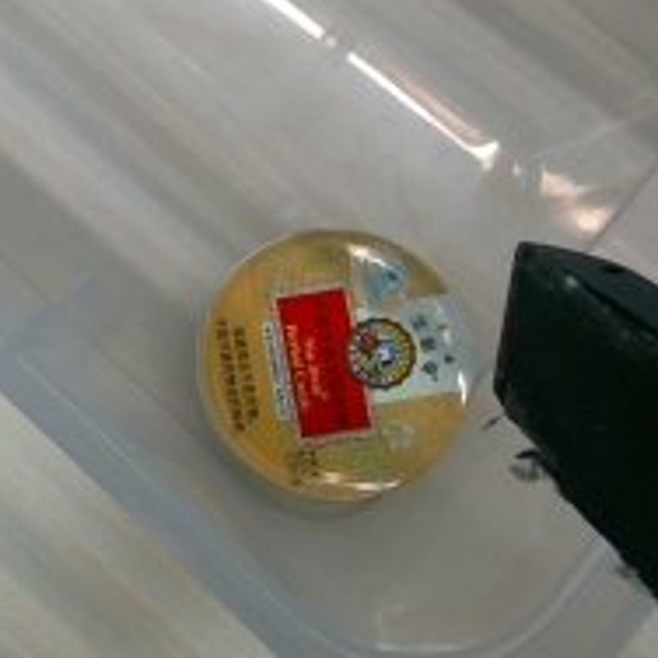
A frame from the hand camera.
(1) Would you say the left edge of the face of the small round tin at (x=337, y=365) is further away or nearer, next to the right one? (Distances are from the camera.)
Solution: Nearer.
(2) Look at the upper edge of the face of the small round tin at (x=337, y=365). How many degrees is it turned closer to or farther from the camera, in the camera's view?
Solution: 3 degrees closer.
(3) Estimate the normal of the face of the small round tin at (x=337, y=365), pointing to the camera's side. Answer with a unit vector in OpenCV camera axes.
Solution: (0.17, 0.00, -0.99)
